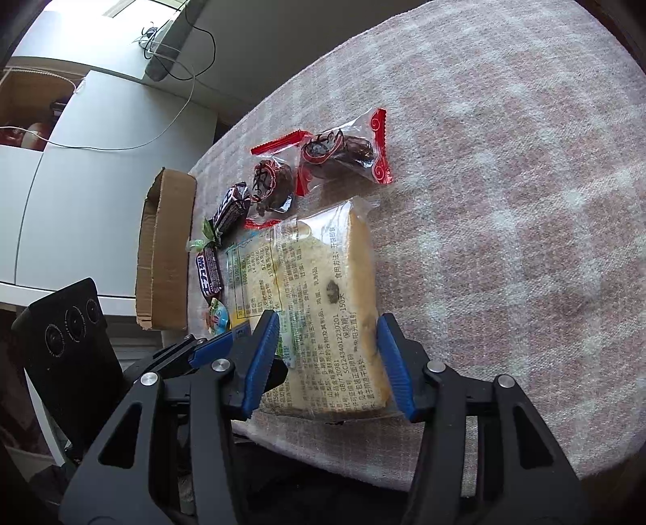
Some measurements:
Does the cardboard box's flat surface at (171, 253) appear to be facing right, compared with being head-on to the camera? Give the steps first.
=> Normal (right, down, forward): (0.86, -0.09, -0.50)
Result: yes
